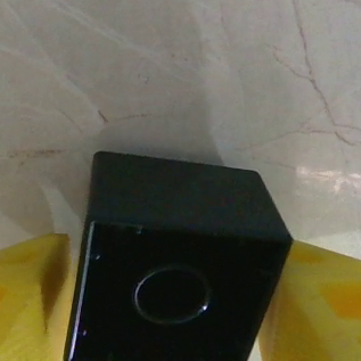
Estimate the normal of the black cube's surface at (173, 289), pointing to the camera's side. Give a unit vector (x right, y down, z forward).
[0.08, 0.51, -0.86]
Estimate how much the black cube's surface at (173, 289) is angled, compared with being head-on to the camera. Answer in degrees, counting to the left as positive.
-5
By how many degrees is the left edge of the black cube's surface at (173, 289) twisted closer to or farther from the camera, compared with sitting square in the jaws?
2 degrees closer.
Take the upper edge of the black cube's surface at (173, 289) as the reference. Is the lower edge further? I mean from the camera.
Yes.
